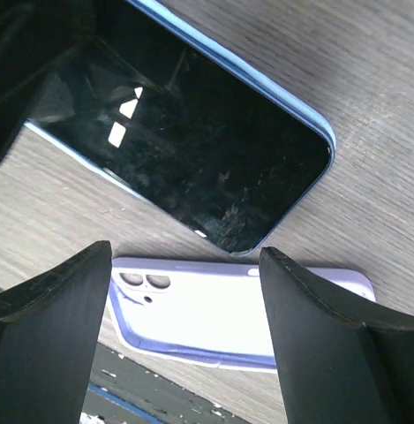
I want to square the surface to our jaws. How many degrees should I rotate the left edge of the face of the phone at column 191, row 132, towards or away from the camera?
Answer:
turn it 15 deg towards the camera
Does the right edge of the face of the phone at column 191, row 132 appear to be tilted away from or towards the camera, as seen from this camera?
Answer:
towards
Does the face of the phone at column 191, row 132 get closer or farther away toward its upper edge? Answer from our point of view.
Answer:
closer
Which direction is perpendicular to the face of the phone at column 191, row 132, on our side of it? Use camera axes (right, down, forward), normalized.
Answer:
x=-0.22, y=0.51, z=-0.83
